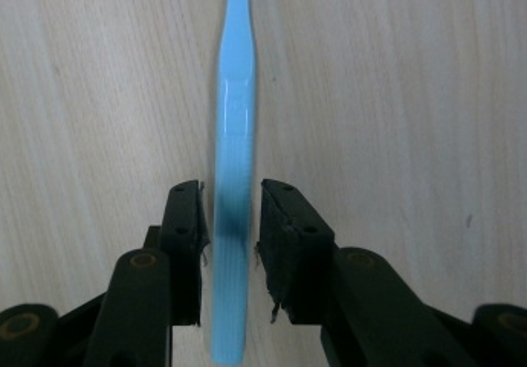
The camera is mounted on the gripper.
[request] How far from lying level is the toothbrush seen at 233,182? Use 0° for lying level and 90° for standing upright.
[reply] 1°
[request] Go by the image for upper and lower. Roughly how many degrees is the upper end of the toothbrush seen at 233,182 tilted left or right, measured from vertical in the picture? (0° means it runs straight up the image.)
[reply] 1° right
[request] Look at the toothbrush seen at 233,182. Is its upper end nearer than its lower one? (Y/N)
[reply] Y
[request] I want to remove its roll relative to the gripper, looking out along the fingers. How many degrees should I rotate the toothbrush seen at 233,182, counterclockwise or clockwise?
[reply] 0°
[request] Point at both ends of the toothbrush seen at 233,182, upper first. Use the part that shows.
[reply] 236,0 and 229,364
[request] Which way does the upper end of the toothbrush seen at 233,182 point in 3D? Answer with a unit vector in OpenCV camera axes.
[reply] x=0.03, y=-0.99, z=-0.12
